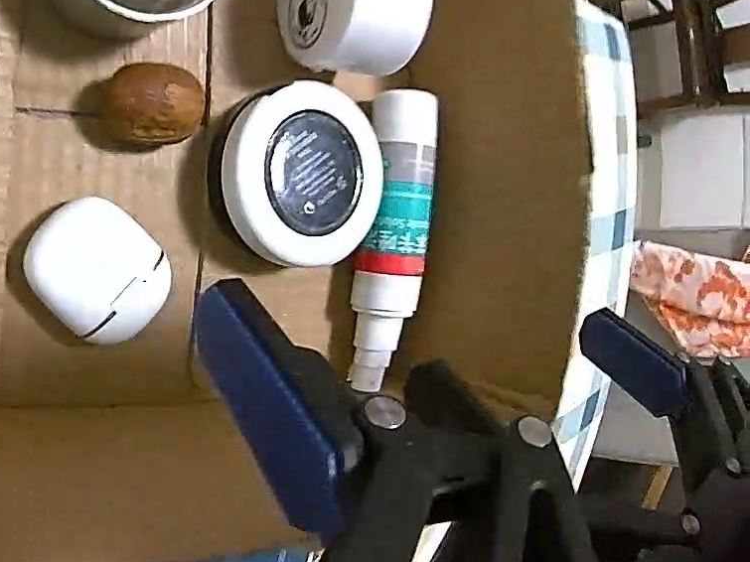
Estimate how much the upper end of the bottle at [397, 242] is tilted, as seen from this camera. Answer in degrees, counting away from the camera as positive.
-4
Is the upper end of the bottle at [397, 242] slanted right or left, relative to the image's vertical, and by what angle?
right by 10 degrees
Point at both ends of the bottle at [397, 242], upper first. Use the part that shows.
[414, 90] and [361, 391]
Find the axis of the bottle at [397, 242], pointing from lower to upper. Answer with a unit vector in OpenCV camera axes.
[0.18, -0.98, -0.13]
